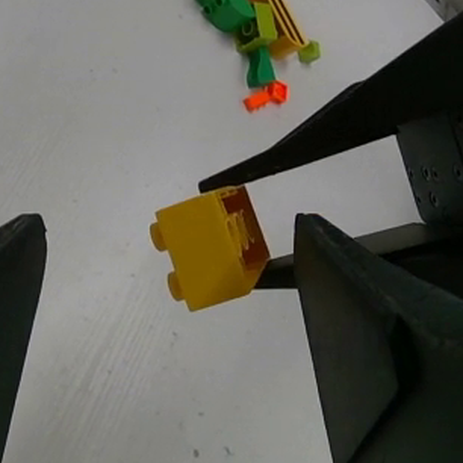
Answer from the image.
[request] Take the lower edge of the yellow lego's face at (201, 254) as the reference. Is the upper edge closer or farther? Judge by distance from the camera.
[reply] Closer
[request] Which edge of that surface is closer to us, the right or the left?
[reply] The right edge
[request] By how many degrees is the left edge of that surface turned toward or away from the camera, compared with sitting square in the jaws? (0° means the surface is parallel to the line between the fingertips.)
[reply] 11 deg away from the camera
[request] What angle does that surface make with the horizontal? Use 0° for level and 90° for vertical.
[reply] 48 deg
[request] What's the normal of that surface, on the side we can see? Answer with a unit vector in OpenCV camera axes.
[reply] (-0.12, 0.12, -0.98)
